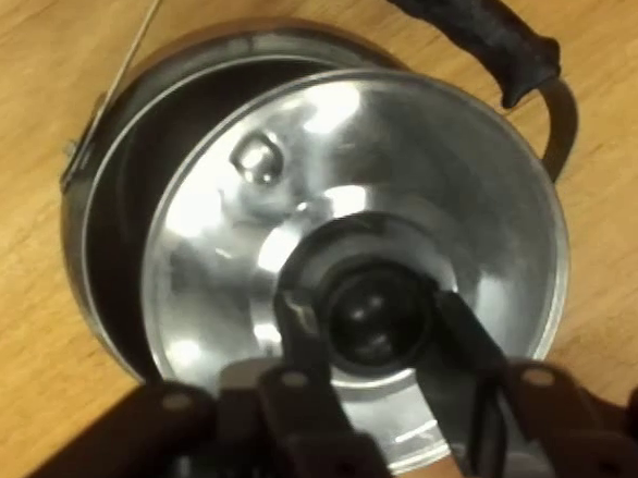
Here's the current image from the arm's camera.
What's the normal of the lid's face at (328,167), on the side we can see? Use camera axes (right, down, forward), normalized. (0.17, 0.26, -0.95)
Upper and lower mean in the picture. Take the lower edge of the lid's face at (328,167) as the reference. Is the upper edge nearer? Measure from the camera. yes
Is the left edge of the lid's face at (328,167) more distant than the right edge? no
